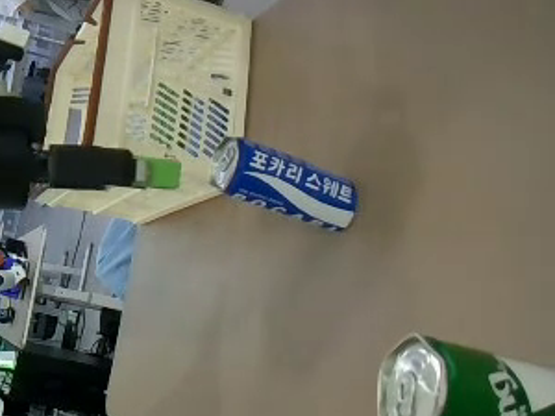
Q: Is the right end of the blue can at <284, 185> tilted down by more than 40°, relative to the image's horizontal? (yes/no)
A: no
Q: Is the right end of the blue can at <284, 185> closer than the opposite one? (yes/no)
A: no
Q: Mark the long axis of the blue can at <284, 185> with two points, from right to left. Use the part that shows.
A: <355, 212> and <213, 160>
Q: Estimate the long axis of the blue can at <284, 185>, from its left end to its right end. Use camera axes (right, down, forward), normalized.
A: x=0.86, y=0.28, z=0.43
